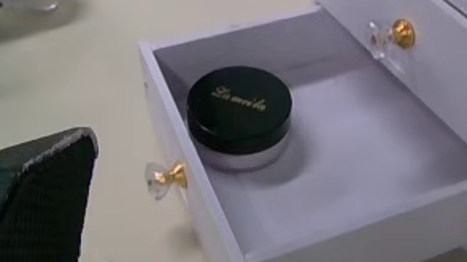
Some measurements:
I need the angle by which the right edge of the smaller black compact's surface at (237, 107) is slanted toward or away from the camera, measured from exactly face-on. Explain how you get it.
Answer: Normal (right, down, forward): (-0.01, -0.62, -0.78)
Result: 1 degree toward
